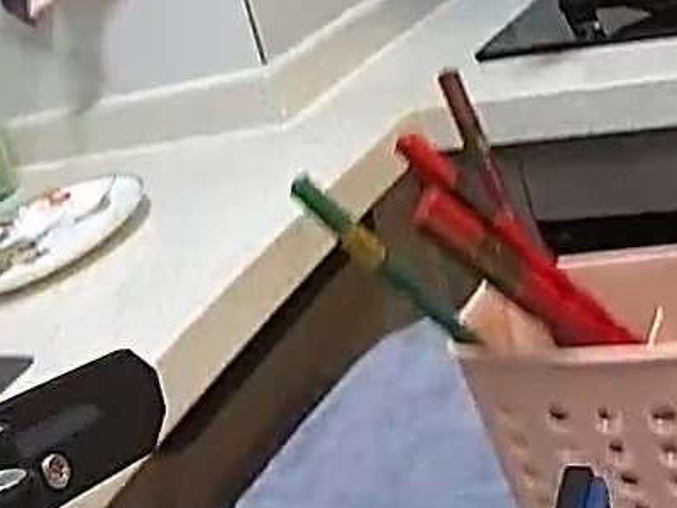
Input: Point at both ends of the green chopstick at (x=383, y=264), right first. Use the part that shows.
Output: (x=477, y=346) and (x=291, y=180)
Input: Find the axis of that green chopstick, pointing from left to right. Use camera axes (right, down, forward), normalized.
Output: [0.72, 0.62, 0.32]
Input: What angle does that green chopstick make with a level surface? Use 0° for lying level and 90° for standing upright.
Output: 63°.
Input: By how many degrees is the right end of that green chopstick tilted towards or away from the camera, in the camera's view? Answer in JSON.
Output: {"direction": "away", "degrees": 21}
